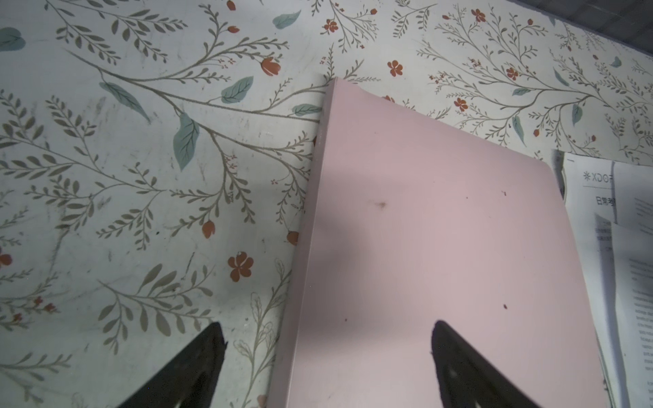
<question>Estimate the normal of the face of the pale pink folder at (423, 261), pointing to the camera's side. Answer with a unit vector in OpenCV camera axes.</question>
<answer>(0.24, -0.24, -0.94)</answer>
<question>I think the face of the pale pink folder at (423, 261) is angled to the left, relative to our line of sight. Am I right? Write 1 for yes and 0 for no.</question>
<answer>0</answer>
